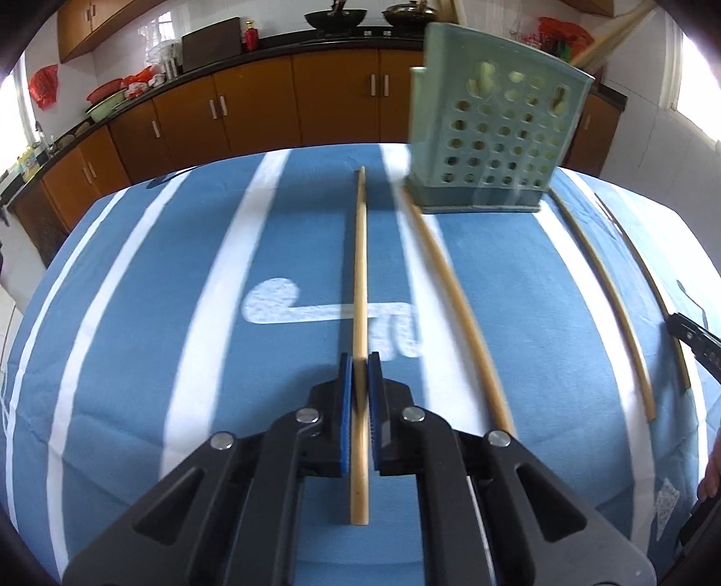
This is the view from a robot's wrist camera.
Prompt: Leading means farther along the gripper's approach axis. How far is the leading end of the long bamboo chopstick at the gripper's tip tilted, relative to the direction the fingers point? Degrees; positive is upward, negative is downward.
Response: 38

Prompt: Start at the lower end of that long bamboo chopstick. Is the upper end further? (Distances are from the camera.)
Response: Yes

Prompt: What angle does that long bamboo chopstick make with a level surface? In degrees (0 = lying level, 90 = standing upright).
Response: 0°

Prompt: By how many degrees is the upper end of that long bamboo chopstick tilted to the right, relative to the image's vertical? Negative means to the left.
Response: 0

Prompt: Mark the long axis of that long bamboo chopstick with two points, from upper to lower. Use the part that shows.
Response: (361, 166) and (358, 525)

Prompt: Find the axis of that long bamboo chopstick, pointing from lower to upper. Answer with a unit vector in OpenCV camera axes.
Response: (0.01, -0.79, 0.61)

